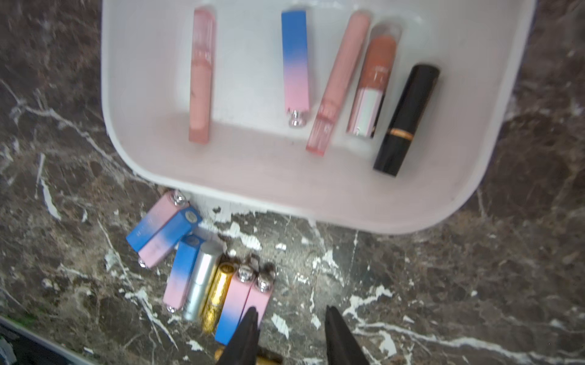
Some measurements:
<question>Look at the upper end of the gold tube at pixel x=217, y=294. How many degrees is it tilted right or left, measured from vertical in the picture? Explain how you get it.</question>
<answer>Ends: upper x=227, y=262; lower x=205, y=332
Result: 17° right.</answer>
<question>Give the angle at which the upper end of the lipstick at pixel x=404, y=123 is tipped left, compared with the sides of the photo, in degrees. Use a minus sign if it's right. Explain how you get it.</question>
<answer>Ends: upper x=428, y=64; lower x=384, y=173
Result: -22</answer>
